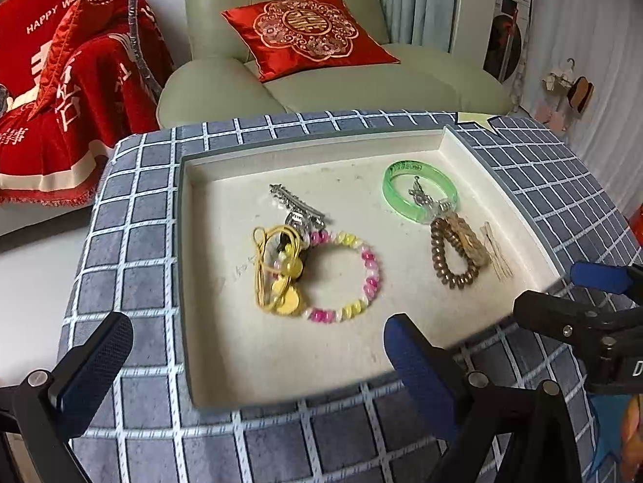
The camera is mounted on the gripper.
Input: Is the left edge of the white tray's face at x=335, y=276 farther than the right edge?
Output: No.
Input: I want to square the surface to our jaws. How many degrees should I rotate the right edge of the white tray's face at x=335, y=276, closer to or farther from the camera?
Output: Turn it 5° farther from the camera.
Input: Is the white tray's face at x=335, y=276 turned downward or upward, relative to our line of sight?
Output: Upward.
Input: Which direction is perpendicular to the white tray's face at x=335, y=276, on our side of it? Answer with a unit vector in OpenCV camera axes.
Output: (0.10, -0.61, -0.79)
